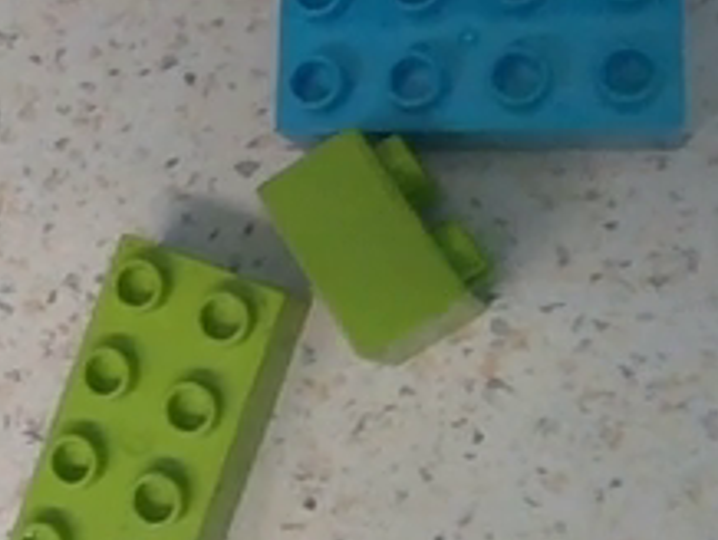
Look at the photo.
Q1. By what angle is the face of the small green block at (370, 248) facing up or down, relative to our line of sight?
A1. 6° up

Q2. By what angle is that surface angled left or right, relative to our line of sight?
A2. 12° left

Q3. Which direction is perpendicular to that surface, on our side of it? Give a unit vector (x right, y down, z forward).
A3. x=-0.21, y=-0.09, z=-0.97

